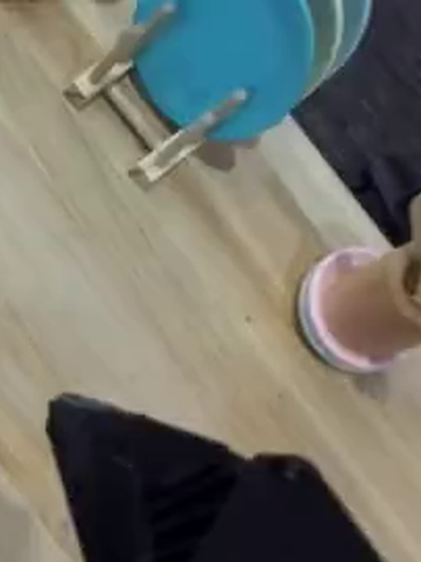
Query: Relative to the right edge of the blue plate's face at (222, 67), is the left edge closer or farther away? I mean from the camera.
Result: Farther away
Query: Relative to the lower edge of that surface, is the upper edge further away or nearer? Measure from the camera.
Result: Nearer
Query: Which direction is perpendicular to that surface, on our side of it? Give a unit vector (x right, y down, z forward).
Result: [-0.50, 0.52, -0.69]
